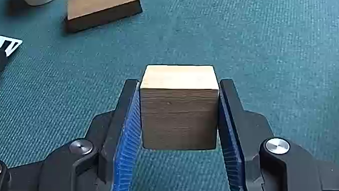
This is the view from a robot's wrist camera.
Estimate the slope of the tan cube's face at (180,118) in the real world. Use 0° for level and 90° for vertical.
55°.
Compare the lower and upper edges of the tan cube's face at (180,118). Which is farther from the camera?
The lower edge.
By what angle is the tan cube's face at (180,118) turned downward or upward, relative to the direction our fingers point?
7° upward.
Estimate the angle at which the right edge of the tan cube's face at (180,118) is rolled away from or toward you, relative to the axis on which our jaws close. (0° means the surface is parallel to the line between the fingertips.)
2° away from me.
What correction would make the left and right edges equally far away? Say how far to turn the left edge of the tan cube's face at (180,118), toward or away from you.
Turn it 2° away from me.
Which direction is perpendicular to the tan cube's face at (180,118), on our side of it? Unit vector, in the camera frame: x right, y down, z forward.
(0.00, 0.41, -0.91)
